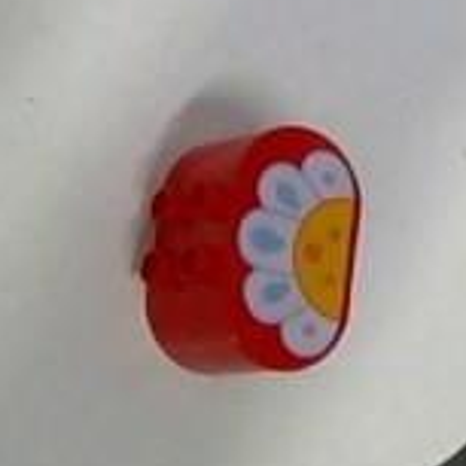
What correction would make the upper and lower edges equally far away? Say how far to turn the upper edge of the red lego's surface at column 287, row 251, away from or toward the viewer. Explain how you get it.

Normal (right, down, forward): x=0.55, y=-0.10, z=-0.83
Result: Turn it 7 deg toward the viewer

